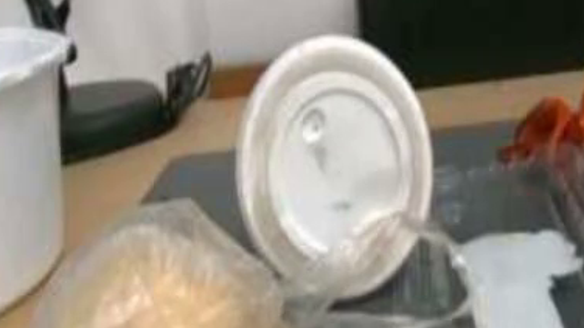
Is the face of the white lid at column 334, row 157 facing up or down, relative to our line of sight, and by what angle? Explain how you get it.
Normal (right, down, forward): (0.08, -0.14, -0.99)
Result: 8 degrees up
